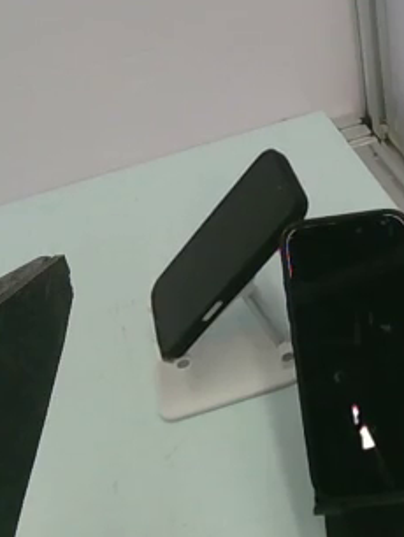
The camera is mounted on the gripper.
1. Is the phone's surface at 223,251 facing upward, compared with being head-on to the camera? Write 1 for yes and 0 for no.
1
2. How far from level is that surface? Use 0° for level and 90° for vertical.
41°
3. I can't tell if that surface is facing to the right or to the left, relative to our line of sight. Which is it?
left
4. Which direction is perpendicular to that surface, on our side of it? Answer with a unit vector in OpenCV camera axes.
x=-0.80, y=-0.35, z=-0.48
